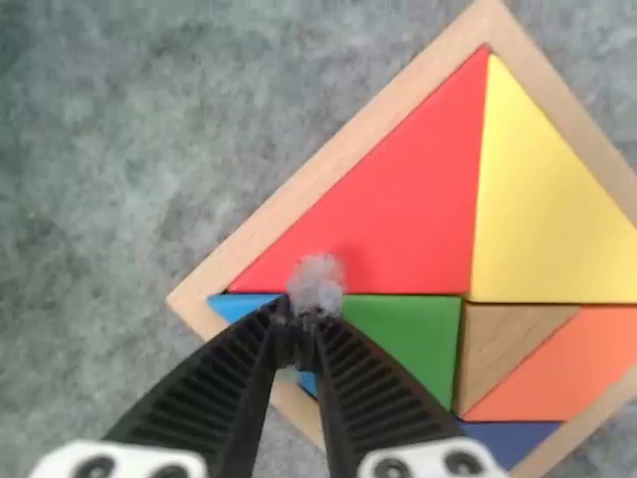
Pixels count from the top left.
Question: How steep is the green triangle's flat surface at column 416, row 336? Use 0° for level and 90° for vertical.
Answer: 2°

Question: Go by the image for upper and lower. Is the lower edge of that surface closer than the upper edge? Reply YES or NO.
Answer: NO

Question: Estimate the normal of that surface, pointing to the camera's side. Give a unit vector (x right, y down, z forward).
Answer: (0.04, 0.18, -0.98)

